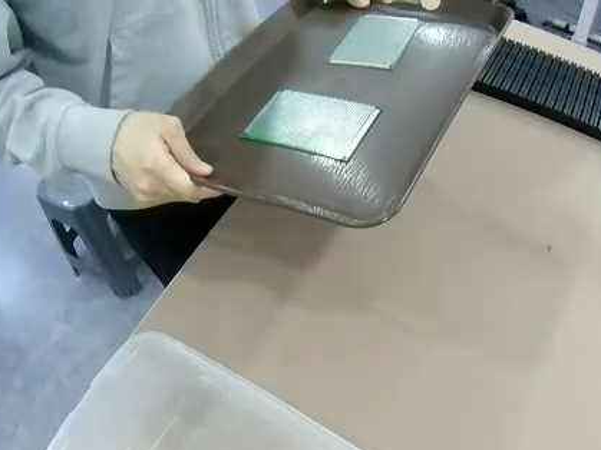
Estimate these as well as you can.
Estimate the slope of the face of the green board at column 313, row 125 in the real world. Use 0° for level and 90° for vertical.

10 deg.

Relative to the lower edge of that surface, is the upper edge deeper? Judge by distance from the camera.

Yes.

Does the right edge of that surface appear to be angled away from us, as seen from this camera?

No.

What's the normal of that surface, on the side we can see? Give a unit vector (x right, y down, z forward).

[-0.25, -0.61, -0.75]

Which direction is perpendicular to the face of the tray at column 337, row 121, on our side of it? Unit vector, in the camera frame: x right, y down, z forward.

[-0.25, -0.61, -0.75]

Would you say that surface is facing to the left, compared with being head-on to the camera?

Yes.

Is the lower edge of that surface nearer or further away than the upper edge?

Nearer.

